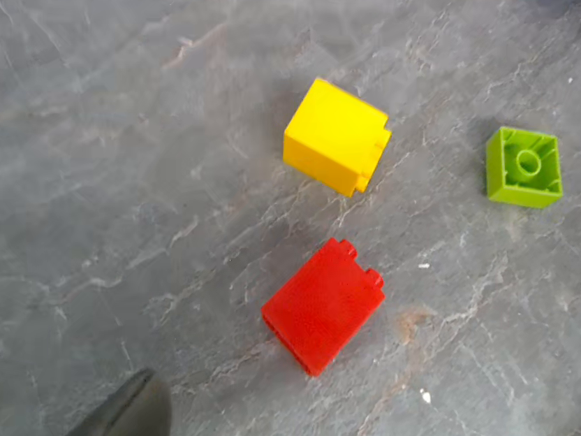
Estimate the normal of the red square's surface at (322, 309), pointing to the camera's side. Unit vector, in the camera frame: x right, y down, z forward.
x=0.02, y=-0.27, z=-0.96

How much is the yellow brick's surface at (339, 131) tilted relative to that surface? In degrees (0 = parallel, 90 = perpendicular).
1°

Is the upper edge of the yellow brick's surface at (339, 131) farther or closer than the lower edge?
Farther

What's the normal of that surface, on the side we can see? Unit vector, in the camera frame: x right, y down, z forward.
x=0.02, y=-0.25, z=-0.97

